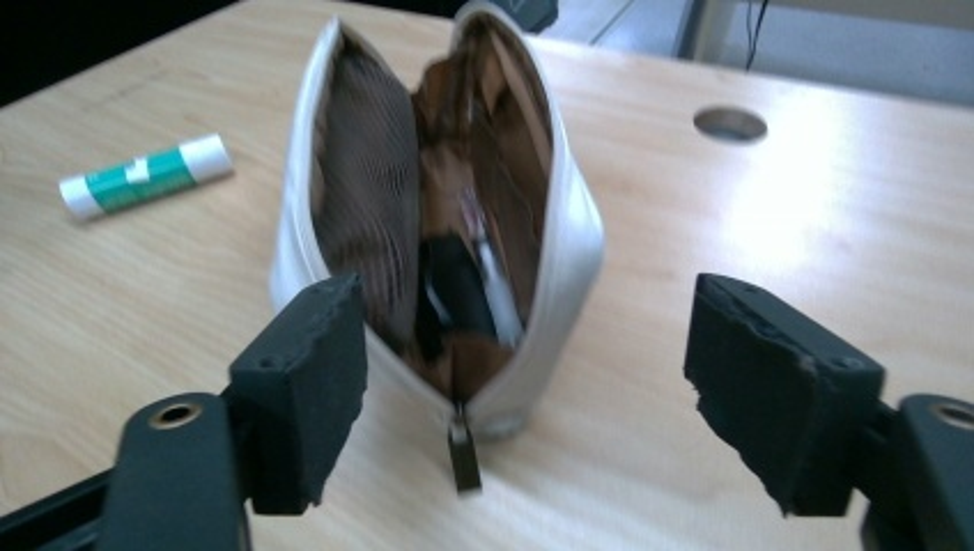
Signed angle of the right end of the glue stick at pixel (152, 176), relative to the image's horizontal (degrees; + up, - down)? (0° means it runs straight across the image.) 17
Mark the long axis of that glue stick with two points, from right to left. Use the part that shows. (227, 152) and (65, 203)
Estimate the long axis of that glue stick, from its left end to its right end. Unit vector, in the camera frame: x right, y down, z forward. x=0.87, y=-0.39, z=0.31
